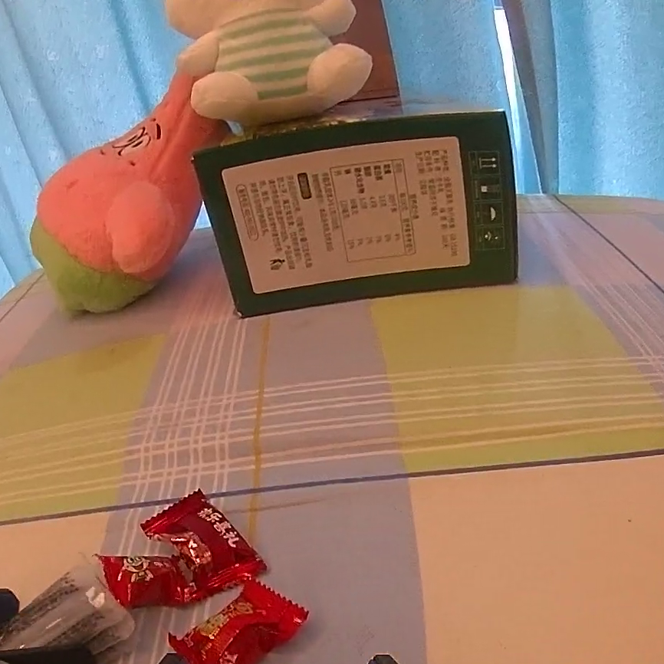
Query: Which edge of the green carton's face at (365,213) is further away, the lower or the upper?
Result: the lower edge
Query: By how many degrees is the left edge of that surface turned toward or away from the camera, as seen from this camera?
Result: 5 deg toward the camera
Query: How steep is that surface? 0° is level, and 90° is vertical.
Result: 86 deg
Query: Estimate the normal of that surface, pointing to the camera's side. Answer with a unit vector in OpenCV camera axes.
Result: (0.03, 0.43, -0.90)
